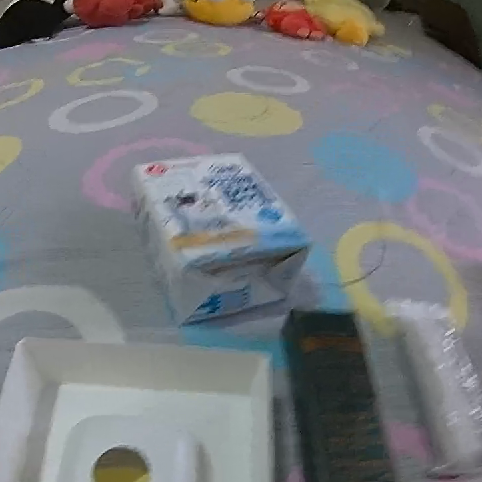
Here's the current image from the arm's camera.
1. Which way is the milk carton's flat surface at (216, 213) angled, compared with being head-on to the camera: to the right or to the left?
Right.
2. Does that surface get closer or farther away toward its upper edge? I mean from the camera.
Farther away.
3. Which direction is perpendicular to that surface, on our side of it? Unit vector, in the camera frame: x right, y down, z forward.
[0.18, -0.74, -0.65]
